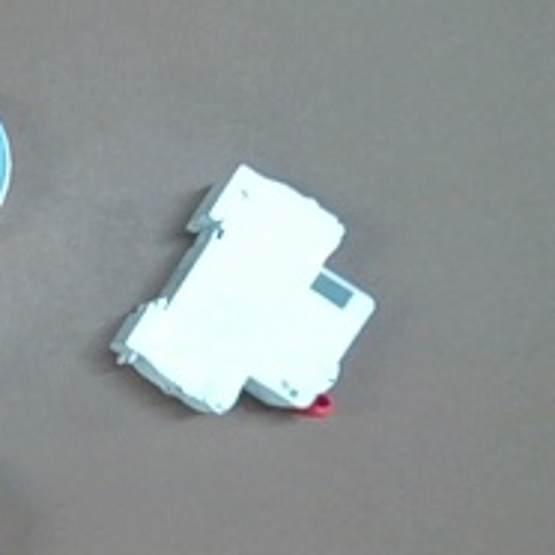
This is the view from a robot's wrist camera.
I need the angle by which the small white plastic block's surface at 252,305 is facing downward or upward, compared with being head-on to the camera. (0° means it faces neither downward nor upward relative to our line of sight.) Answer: Up by 4°.
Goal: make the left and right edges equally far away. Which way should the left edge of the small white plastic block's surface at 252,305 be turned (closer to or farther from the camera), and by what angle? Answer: Turn it farther from the camera by 16°.
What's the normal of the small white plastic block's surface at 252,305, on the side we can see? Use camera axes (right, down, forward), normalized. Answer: x=0.29, y=-0.09, z=-0.95
